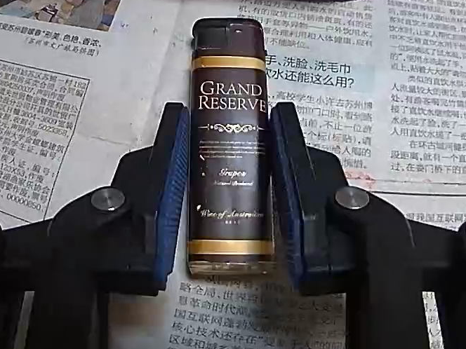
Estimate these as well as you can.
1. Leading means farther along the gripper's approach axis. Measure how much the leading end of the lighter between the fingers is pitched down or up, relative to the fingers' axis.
41° up.
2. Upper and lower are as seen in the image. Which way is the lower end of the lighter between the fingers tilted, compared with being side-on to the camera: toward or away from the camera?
Toward.
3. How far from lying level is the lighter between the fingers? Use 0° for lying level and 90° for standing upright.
3°.
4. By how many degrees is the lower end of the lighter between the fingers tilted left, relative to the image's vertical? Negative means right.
-1
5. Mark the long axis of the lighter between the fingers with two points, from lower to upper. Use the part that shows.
(231, 277) and (227, 17)
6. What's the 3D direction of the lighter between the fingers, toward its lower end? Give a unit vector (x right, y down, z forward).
[0.02, 0.98, -0.21]
